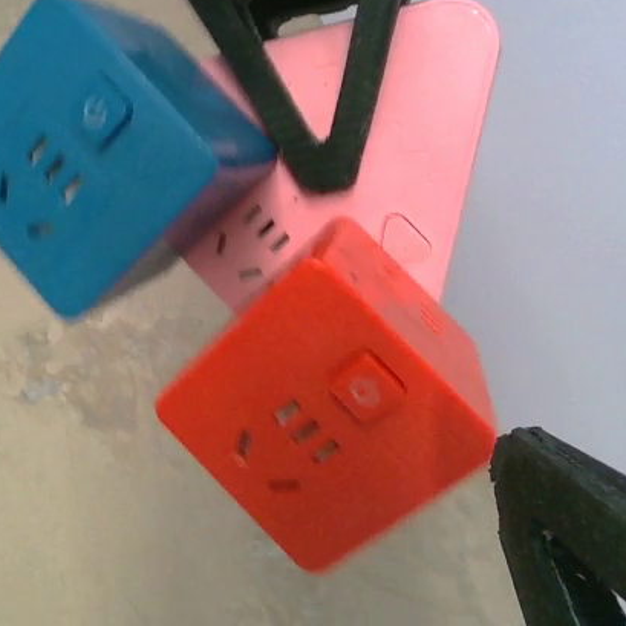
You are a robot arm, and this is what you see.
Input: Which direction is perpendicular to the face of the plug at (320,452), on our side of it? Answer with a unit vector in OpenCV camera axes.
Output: [-0.16, 0.33, -0.93]
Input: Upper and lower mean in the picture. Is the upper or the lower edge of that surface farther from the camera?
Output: lower
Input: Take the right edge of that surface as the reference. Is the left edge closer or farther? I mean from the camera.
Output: farther
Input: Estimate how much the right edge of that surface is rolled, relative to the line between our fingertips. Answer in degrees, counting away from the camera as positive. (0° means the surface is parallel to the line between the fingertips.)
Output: -17
